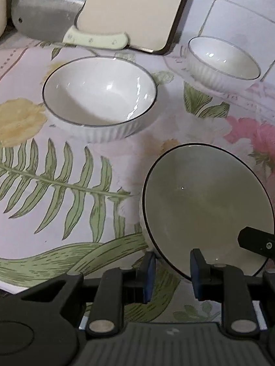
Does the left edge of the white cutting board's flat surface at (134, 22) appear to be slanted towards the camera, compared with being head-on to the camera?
No

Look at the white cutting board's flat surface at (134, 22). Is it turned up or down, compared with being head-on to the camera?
Down

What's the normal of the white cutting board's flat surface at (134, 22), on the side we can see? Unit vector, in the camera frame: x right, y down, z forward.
[-0.21, 0.74, -0.64]

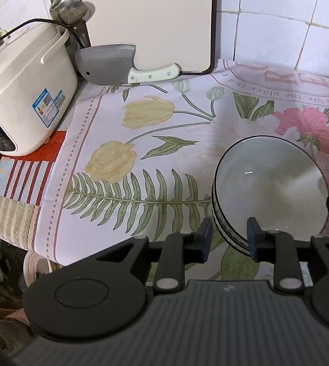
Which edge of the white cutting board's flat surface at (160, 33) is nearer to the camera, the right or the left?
The right edge

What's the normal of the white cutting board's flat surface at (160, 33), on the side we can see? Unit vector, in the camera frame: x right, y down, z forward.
[-0.18, 0.83, -0.53]

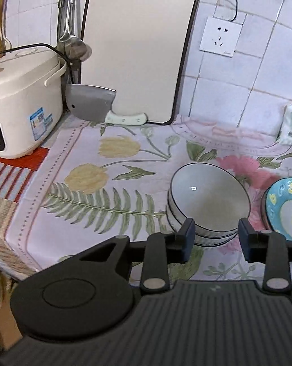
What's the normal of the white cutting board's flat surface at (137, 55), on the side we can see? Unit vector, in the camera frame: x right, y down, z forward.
[-0.18, 0.64, -0.75]

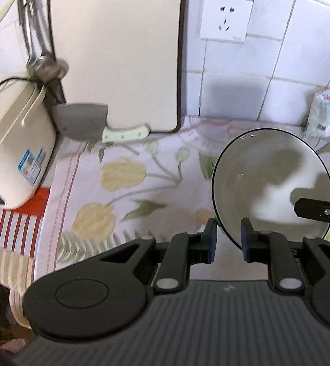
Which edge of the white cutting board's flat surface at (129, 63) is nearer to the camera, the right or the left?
The right edge

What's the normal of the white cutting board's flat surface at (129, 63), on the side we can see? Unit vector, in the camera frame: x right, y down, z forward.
[-0.10, 0.77, -0.63]

